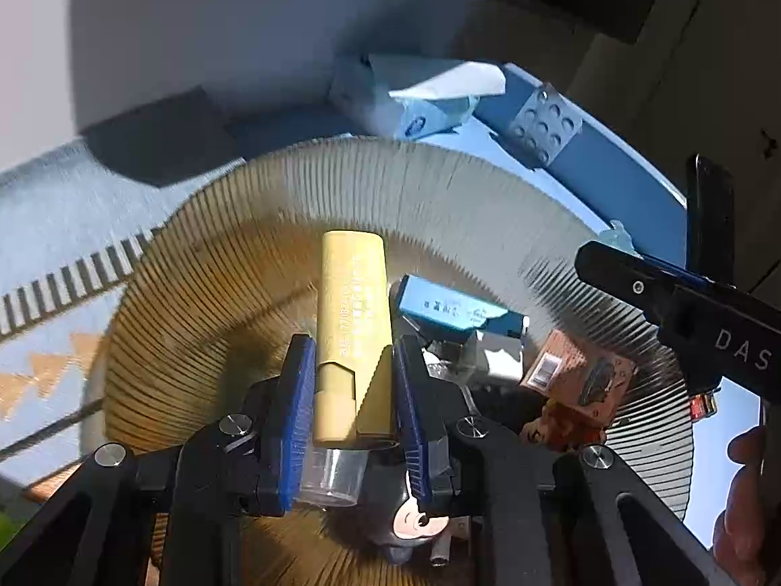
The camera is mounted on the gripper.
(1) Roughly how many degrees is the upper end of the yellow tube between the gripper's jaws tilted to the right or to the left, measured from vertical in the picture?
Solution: 0 deg.
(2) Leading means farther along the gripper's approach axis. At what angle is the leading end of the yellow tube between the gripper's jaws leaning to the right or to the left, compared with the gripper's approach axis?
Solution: 0 deg.
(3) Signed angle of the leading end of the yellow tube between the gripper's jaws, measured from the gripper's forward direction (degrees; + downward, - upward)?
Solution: -35
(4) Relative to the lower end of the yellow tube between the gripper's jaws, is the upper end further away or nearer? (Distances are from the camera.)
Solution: Further away.
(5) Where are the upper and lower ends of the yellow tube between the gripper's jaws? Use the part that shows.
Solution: (352, 230) and (351, 448)
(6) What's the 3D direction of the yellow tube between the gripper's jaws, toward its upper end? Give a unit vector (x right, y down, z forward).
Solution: [-0.05, -0.85, 0.53]
